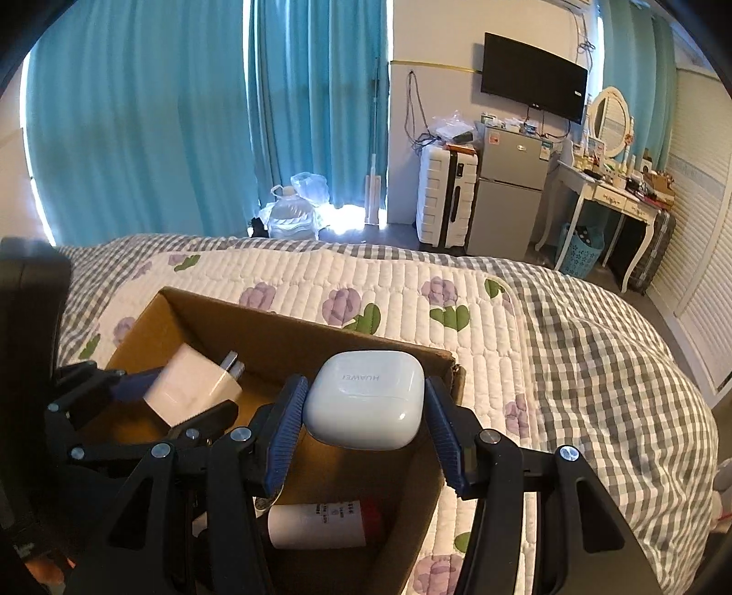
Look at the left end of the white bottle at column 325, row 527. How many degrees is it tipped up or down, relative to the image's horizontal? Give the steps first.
Ends: left column 267, row 524; right column 383, row 523
Result: down by 1 deg

